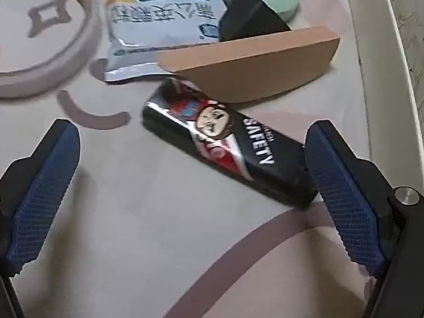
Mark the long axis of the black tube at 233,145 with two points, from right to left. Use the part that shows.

318,193 and 150,94

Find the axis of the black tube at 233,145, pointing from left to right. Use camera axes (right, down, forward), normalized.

x=0.84, y=0.53, z=-0.08

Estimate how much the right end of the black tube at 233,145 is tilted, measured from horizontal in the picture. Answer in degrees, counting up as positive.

-31

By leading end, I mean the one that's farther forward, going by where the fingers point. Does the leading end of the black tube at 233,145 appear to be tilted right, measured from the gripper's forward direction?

Nope.

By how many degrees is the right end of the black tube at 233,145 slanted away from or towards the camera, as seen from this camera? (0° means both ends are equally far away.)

3 degrees towards.

